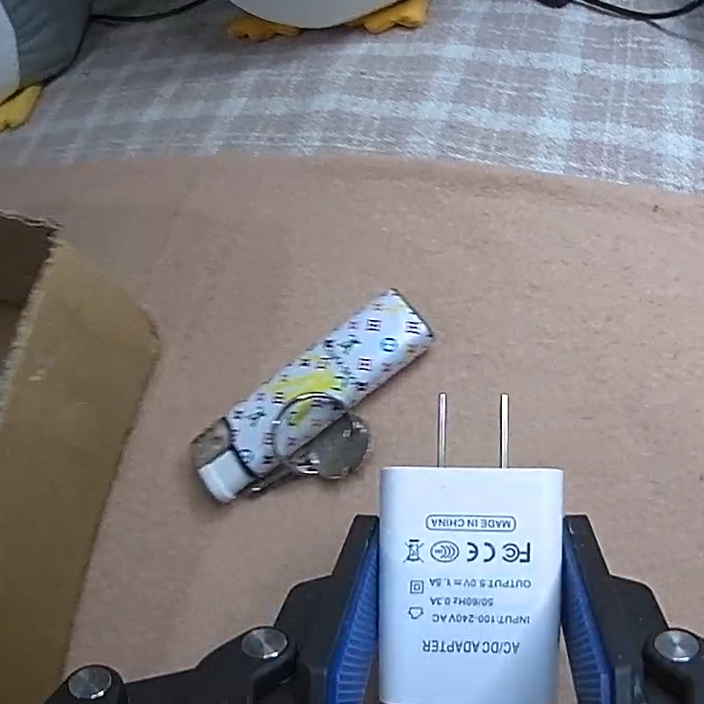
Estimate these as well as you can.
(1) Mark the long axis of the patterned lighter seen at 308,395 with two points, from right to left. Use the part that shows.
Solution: 418,312 and 201,481
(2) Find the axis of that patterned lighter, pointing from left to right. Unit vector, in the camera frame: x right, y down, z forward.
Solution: [0.80, -0.60, 0.01]
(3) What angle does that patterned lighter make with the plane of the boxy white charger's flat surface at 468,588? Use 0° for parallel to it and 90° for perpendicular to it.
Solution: 0 deg
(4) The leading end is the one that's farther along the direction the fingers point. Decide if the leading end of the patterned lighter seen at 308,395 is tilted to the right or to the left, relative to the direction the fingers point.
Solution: Right
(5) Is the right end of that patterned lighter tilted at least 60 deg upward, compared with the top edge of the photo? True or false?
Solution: False
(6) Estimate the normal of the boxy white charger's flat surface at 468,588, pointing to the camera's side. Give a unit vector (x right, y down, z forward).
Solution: [-0.22, -0.33, -0.92]
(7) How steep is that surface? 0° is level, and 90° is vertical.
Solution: 5 deg
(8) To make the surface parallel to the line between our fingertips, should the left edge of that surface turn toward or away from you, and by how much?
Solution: Turn it toward me by 2 deg
